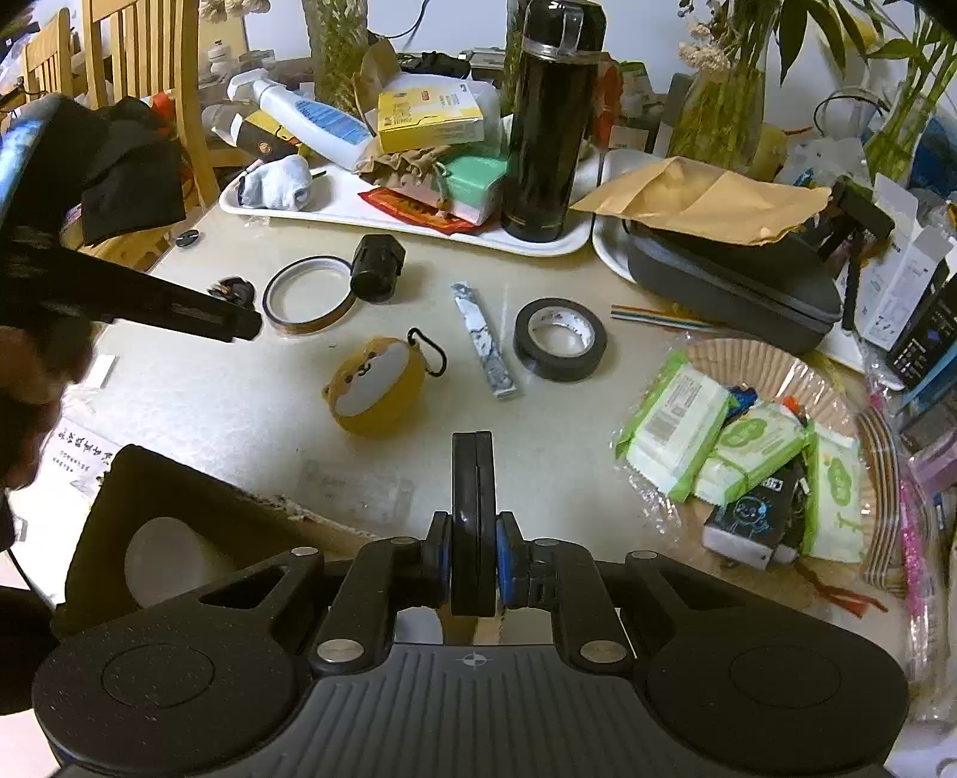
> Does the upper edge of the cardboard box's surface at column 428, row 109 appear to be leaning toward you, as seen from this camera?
No.
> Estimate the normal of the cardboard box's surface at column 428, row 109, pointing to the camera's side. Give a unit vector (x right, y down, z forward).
x=-0.03, y=-0.49, z=-0.87
